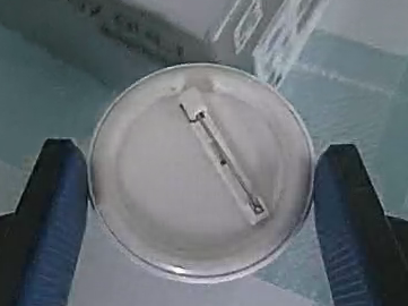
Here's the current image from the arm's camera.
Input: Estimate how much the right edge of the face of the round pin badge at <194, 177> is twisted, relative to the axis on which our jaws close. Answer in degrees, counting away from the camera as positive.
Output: 0
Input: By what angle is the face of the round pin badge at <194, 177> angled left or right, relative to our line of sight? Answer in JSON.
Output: {"direction": "none", "degrees": 0}
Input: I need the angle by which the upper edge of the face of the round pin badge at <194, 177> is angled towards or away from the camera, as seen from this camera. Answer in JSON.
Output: {"direction": "away", "degrees": 9}
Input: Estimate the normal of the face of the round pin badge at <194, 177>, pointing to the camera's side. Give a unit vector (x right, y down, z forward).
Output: (0.00, -0.19, -0.98)
